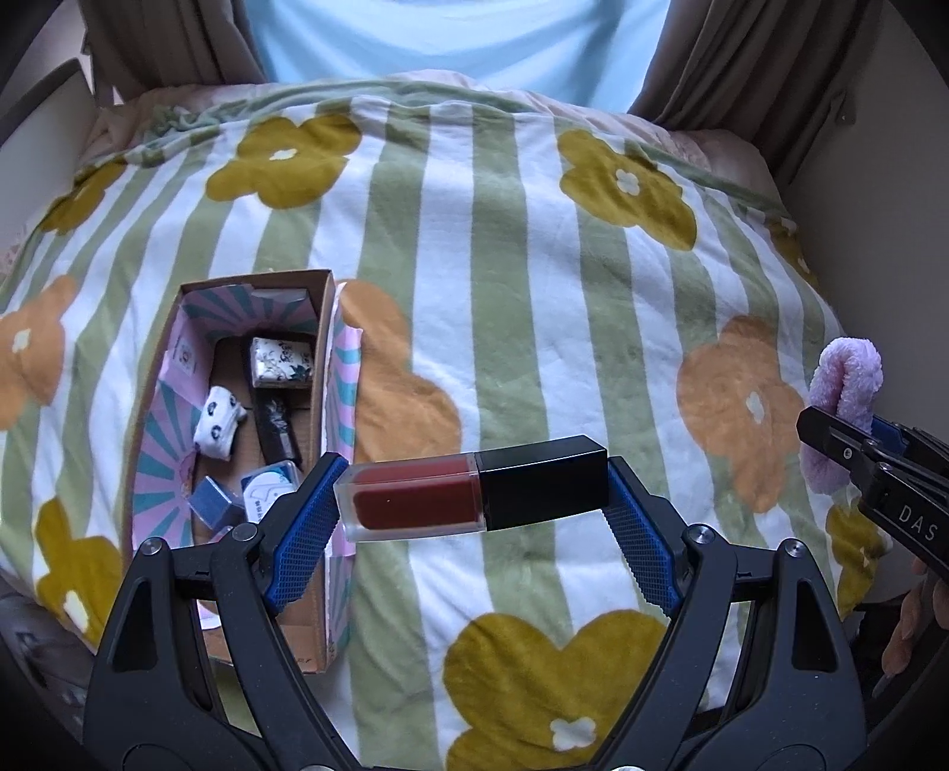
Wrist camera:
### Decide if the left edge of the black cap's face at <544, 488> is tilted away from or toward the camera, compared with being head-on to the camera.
toward

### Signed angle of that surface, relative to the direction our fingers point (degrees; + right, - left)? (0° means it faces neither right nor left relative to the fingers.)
6

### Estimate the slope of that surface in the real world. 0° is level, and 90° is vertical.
22 degrees

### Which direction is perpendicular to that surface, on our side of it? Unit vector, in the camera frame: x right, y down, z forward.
(0.11, 0.04, -0.99)

